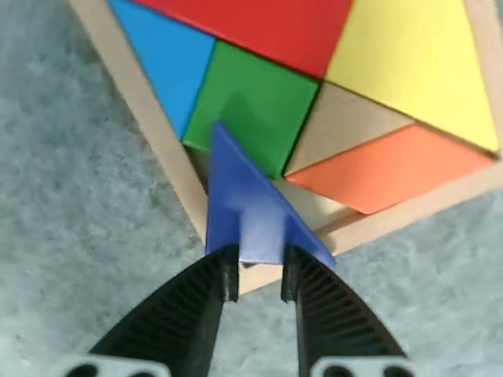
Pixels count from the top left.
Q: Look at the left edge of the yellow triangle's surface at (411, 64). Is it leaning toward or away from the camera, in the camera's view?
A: Toward.
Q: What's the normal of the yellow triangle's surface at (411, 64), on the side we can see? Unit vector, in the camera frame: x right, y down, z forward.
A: x=0.08, y=0.29, z=-0.95
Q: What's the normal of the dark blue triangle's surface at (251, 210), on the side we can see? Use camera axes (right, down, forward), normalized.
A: x=-0.02, y=0.37, z=-0.93
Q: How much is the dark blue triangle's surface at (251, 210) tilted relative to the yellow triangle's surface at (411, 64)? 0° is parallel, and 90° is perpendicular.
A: 8 degrees.
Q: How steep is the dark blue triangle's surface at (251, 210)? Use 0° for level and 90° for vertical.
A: 6 degrees.
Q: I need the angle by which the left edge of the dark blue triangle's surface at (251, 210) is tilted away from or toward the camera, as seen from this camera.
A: Away by 1 degree.
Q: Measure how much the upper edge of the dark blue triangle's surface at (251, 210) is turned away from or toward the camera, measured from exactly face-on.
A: Toward by 25 degrees.
